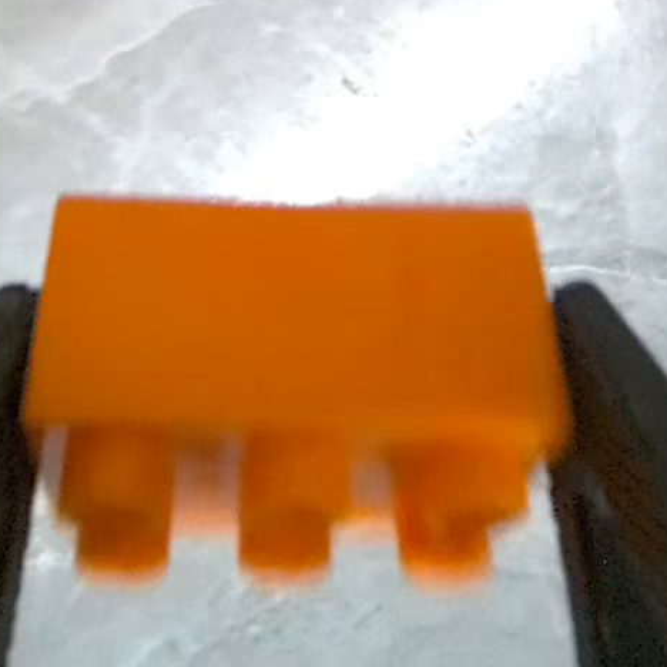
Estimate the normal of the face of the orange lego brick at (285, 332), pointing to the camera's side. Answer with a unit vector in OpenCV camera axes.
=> x=0.09, y=-0.37, z=-0.92
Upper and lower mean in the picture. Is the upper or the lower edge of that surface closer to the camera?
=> lower
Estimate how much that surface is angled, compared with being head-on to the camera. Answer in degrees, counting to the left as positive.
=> -3
